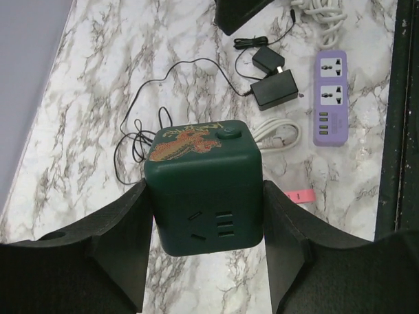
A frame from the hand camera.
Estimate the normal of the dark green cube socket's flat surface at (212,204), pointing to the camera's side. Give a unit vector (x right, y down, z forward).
[0.04, 0.42, -0.91]
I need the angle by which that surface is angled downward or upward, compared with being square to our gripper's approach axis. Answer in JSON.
{"direction": "up", "degrees": 26}
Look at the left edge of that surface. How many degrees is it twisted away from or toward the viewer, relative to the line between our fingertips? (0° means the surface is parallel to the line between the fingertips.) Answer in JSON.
{"direction": "toward", "degrees": 4}
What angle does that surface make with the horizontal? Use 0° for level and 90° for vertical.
40 degrees
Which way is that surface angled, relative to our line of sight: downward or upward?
down
